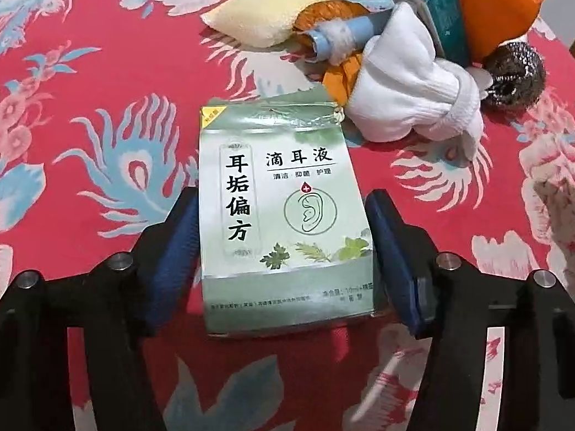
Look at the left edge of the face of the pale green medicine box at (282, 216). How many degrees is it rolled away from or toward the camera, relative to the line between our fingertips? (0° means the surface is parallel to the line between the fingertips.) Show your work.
Normal (right, down, forward): (0.08, -0.39, -0.92)
Line between the fingertips: (1.00, 0.00, 0.01)
Result: 4 degrees toward the camera
